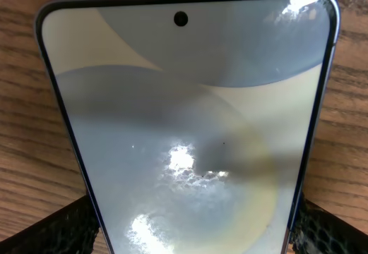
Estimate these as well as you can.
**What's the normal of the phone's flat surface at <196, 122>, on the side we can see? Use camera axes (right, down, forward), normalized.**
x=-0.08, y=0.44, z=-0.90

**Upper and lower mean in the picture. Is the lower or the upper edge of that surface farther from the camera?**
the lower edge

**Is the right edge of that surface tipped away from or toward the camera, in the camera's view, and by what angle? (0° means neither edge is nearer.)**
2 degrees toward the camera

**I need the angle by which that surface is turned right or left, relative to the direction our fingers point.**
2 degrees left

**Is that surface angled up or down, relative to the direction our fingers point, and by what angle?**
0 degrees

